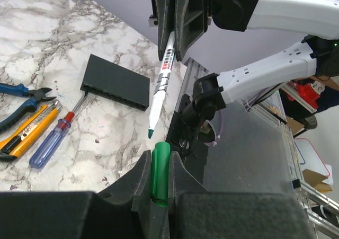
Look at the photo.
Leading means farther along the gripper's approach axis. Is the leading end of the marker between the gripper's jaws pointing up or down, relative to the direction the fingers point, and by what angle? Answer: Up by 8 degrees
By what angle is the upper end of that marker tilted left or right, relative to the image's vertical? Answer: Right by 14 degrees
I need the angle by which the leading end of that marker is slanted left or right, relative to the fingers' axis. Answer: Right by 9 degrees
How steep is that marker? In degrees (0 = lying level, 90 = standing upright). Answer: 9 degrees
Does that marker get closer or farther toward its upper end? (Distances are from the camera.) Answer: Farther
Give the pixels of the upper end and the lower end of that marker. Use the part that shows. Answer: (174, 31) and (149, 138)
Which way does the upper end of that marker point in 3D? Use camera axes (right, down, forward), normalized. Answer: [0.16, -0.82, 0.56]
